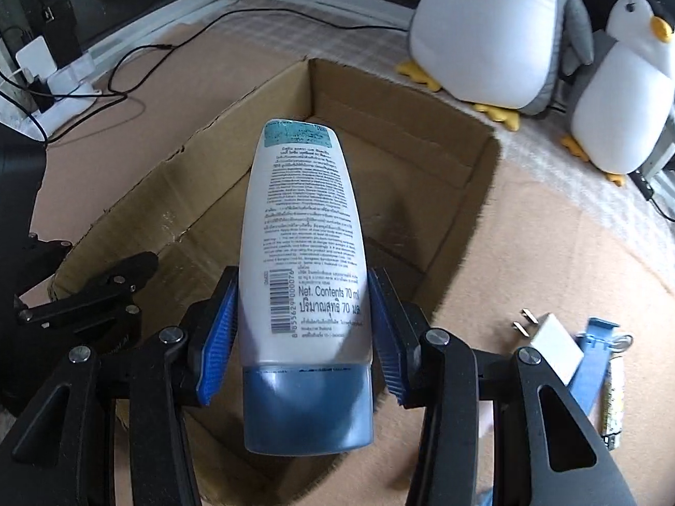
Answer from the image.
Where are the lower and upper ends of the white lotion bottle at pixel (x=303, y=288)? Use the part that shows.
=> (x=316, y=454) and (x=290, y=118)
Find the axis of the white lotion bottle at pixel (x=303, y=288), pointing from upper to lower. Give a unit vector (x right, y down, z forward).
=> x=0.12, y=0.91, z=-0.40
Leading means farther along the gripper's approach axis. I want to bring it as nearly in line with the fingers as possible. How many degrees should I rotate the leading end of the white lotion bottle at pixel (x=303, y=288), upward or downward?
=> Turn it 40 deg downward
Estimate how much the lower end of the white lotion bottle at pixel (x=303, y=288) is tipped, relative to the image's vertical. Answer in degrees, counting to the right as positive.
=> 4
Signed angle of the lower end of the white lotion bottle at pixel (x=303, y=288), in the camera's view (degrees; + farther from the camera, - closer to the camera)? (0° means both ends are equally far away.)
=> -24
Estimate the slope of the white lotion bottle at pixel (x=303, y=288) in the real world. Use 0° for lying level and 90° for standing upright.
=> 0 deg
